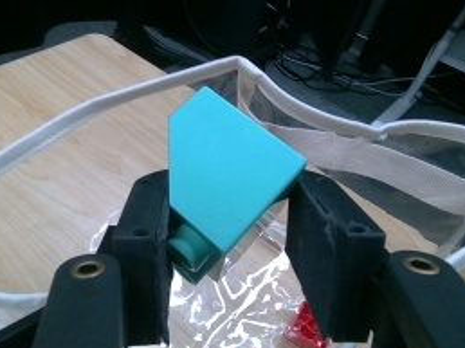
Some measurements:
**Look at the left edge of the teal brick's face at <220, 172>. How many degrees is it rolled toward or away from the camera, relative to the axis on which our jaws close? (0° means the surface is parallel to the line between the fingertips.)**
1° away from the camera.

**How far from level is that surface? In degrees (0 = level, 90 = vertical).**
18°.

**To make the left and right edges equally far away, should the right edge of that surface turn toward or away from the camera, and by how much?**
Turn it 2° toward the camera.

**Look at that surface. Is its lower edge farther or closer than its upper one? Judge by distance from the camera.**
Closer.

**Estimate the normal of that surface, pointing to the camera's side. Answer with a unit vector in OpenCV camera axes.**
x=0.06, y=-0.47, z=-0.88

